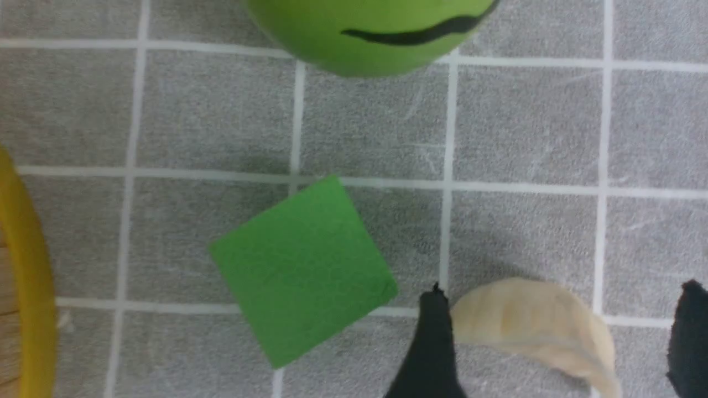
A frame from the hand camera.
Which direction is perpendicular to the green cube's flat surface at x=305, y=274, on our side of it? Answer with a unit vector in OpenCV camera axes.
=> x=0.03, y=-0.11, z=-0.99
